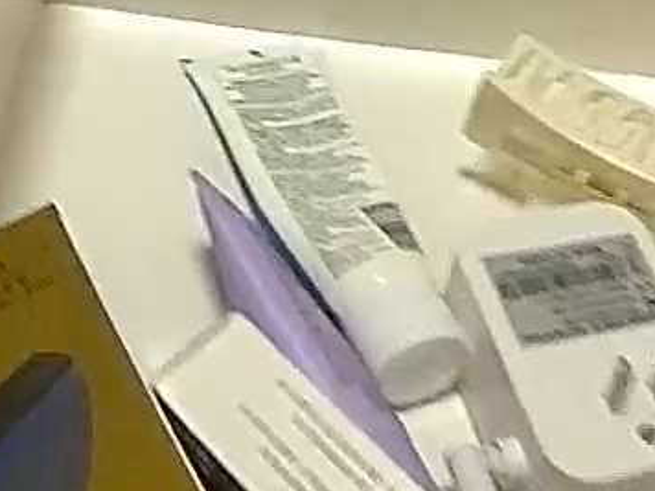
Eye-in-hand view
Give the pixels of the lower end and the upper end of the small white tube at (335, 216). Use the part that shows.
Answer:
(439, 396) and (234, 34)
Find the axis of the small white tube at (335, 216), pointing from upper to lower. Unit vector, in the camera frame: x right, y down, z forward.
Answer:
[0.35, 0.64, -0.69]
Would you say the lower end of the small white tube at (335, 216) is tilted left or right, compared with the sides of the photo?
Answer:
right
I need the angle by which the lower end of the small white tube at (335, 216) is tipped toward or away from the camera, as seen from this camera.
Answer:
toward by 46 degrees
